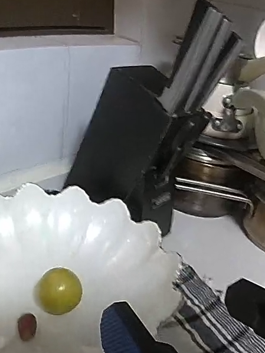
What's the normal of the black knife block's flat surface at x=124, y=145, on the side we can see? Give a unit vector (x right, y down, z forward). (-0.64, 0.22, -0.74)
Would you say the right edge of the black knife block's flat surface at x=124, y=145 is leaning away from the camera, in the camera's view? No.
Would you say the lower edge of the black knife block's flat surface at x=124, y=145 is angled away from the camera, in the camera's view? Yes.
